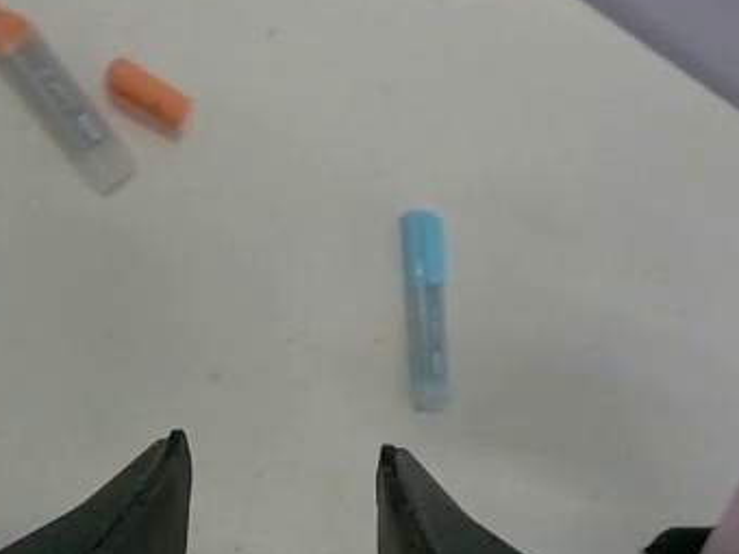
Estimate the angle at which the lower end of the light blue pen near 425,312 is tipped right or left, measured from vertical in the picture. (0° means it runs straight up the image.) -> Right by 2°
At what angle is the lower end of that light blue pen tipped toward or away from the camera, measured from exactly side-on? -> Toward by 4°
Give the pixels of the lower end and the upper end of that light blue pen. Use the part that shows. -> 428,412 and 422,210
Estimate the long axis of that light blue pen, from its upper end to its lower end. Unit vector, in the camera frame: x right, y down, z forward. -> [0.03, 0.99, -0.11]
